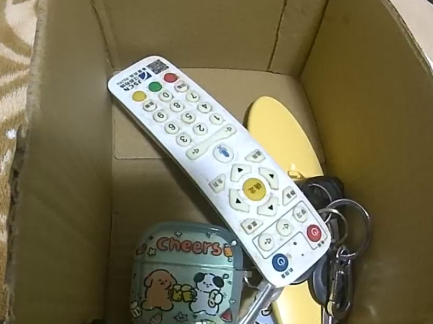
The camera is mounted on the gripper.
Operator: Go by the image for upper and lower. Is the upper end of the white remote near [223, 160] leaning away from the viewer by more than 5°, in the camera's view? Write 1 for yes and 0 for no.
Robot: 1
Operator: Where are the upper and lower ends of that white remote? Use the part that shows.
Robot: [123, 64] and [306, 272]
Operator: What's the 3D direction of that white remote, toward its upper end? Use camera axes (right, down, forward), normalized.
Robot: (-0.63, -0.69, 0.36)
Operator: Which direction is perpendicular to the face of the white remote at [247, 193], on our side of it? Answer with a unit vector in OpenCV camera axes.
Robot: (0.09, -0.51, -0.86)
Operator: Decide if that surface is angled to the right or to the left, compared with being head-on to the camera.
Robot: To the right.
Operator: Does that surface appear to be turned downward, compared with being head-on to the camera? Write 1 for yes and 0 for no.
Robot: 0
